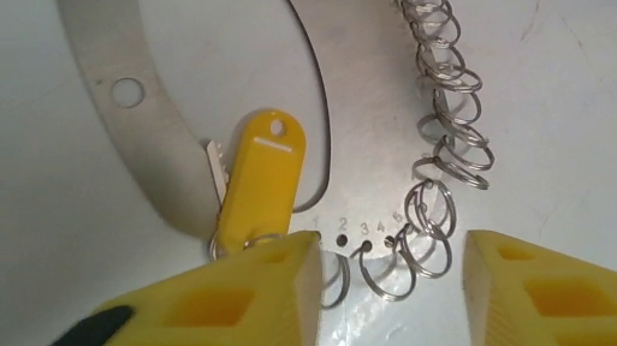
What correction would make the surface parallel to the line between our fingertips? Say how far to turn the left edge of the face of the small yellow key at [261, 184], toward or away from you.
Turn it away from me by 31°
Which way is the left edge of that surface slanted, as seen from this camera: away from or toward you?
Toward me
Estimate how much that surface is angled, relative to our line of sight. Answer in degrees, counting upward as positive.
4
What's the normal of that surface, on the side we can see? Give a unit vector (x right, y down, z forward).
[0.36, -0.09, -0.93]
